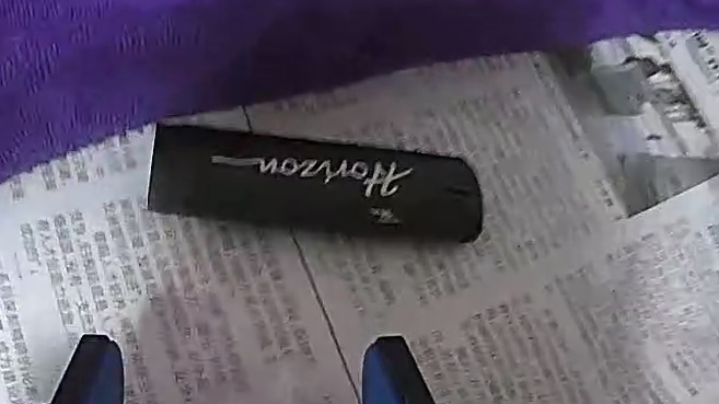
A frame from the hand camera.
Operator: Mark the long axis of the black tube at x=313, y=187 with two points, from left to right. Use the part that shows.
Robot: x=141, y=165 and x=485, y=210
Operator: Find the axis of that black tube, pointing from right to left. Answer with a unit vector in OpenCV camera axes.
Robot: [-0.96, -0.12, -0.24]
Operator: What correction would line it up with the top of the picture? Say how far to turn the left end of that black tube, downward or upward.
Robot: turn it 7 degrees down
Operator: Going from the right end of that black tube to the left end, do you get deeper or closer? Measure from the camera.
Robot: closer
